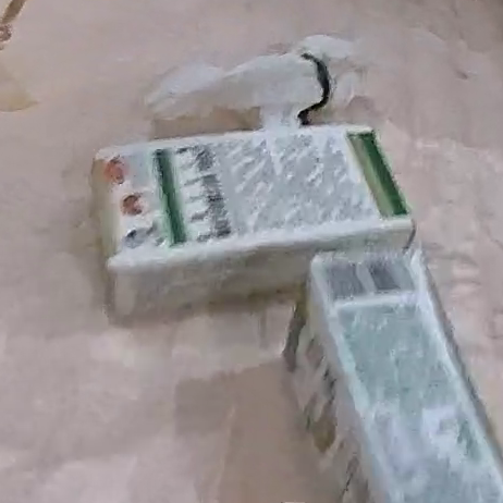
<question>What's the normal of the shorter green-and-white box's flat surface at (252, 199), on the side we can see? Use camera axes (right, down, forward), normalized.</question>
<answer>x=0.14, y=-0.57, z=-0.81</answer>
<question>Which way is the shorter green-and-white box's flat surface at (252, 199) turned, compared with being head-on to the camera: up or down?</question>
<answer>Up.</answer>
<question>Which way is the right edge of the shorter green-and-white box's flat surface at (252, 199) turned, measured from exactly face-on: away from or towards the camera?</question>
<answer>Away.</answer>
